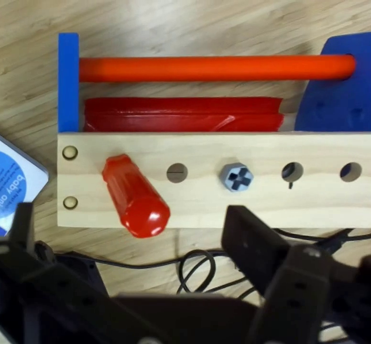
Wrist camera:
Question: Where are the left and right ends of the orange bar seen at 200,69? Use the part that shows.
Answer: 79,70 and 355,67

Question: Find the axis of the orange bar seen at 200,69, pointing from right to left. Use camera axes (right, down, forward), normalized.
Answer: (-0.94, 0.01, -0.33)

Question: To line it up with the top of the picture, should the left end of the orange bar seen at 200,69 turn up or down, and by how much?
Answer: Turn it up by 1 degree.

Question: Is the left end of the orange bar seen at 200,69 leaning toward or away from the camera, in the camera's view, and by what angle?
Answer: Toward the camera by 23 degrees.

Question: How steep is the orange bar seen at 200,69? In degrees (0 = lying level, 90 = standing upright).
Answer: 1 degree.

